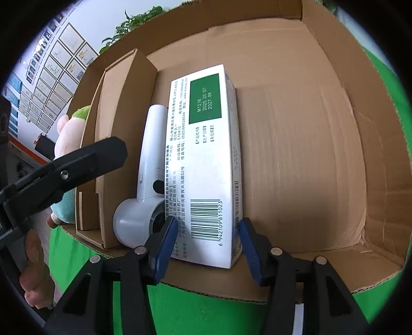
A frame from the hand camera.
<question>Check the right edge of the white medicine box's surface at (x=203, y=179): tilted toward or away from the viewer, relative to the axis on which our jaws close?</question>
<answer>toward</answer>
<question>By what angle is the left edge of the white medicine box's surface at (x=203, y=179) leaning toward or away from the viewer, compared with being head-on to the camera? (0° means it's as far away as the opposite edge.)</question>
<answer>away by 25°</answer>
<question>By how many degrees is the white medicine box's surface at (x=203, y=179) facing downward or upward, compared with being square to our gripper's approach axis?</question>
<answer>up by 21°</answer>
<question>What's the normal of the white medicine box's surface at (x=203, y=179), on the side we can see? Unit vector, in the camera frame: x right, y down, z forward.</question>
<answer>(-0.41, -0.16, -0.90)</answer>
